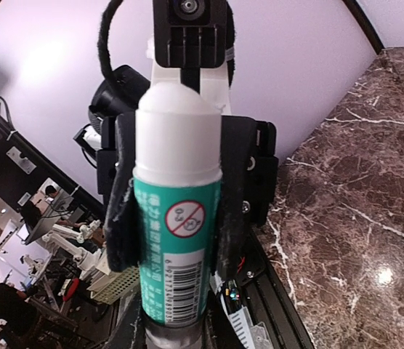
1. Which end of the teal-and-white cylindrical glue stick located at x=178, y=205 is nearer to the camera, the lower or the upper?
Upper.
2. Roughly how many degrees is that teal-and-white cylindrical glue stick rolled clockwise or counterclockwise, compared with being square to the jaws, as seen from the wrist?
Clockwise by 1°.
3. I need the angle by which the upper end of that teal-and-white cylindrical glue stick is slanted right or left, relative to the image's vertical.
Right by 1°.
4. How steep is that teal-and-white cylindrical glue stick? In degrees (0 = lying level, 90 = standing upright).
43°.
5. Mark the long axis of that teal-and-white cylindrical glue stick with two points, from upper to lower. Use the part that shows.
x=180, y=83 and x=175, y=326
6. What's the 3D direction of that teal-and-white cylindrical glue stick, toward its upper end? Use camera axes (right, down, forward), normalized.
x=0.04, y=-0.97, z=-0.26
